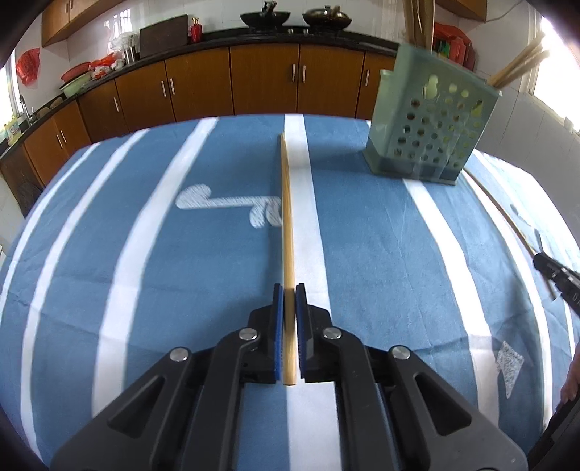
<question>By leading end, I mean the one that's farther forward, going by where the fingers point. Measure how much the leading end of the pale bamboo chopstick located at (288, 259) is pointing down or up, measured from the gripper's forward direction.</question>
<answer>up by 33 deg</answer>
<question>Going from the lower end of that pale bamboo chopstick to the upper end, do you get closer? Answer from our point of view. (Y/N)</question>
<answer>N</answer>
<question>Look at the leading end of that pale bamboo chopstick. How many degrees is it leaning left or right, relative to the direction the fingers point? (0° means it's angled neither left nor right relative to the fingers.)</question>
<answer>left by 2 deg</answer>
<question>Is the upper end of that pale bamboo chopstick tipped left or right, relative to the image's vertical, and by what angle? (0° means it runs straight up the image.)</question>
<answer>left by 2 deg</answer>
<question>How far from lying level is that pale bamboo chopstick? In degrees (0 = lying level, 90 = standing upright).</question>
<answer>4 deg</answer>
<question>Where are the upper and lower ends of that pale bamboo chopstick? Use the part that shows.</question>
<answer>(284, 133) and (292, 385)</answer>
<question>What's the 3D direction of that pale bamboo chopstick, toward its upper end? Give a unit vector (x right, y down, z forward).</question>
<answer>x=-0.03, y=-0.74, z=0.67</answer>
